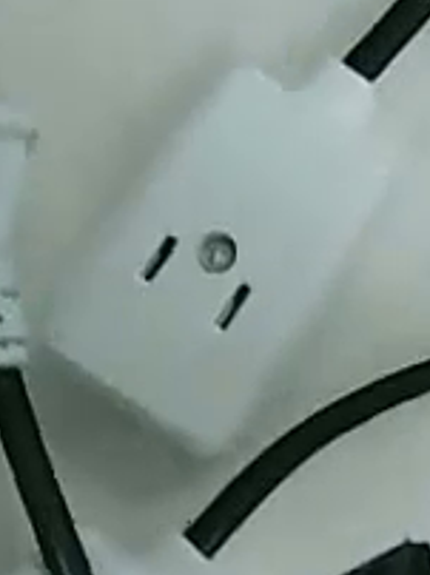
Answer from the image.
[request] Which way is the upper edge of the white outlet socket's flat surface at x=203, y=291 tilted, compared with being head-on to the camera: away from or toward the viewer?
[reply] away
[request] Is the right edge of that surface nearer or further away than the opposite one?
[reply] nearer
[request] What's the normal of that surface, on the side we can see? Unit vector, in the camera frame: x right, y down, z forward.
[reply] x=-0.20, y=-0.17, z=-0.96
